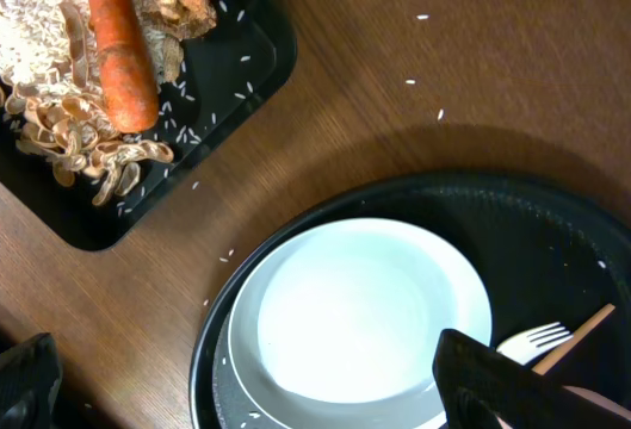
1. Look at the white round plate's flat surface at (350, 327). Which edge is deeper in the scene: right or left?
The right edge
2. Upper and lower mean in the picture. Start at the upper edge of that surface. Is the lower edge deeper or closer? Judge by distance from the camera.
Deeper
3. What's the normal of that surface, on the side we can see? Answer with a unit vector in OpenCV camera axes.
x=0.12, y=0.27, z=-0.96
